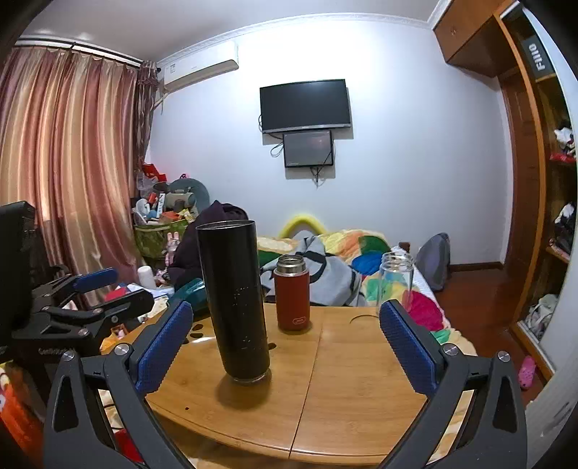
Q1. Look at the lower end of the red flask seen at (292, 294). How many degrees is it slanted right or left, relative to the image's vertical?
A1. 3° right

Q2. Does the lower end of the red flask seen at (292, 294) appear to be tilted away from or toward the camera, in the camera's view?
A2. Away from the camera

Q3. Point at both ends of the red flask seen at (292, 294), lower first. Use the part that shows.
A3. (294, 333) and (290, 254)

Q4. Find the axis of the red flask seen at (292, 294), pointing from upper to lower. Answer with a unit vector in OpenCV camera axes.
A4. x=0.05, y=0.99, z=0.10

